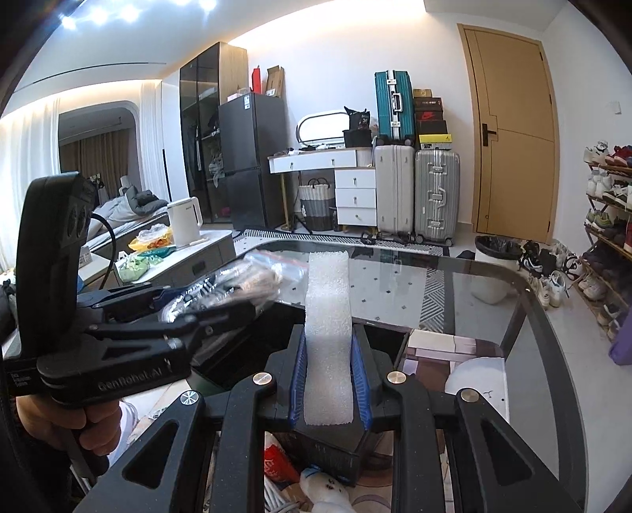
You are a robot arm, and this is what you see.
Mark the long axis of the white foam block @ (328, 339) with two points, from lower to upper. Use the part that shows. (330, 425) and (327, 251)
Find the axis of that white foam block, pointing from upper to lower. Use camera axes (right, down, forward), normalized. x=-0.01, y=0.87, z=-0.49
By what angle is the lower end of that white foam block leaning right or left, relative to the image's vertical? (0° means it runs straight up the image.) Right by 1°.
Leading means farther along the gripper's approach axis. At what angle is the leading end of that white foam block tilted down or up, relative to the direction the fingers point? Up by 50°.
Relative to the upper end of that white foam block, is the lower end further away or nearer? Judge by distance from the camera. Nearer.
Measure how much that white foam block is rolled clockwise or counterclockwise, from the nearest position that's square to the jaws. Counterclockwise by 1°.
